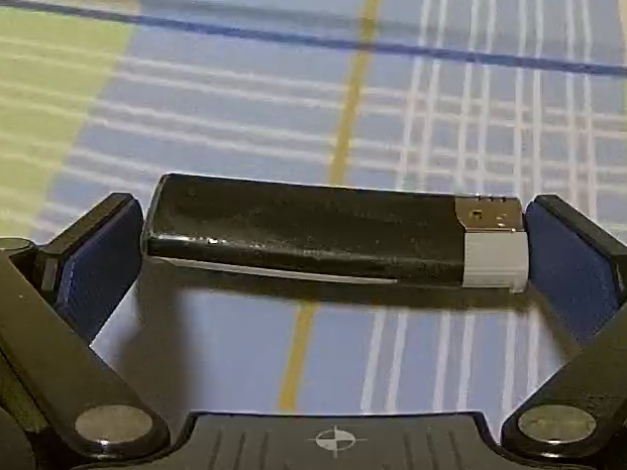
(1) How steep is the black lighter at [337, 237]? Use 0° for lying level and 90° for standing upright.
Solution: 2 degrees
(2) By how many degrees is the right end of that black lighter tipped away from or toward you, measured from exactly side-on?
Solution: 1 degree toward
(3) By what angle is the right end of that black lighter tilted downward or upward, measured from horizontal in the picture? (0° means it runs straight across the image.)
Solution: 4 degrees down
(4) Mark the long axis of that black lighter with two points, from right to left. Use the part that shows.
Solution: [531, 246] and [145, 218]
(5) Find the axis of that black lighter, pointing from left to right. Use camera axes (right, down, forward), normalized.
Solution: [1.00, 0.08, -0.05]
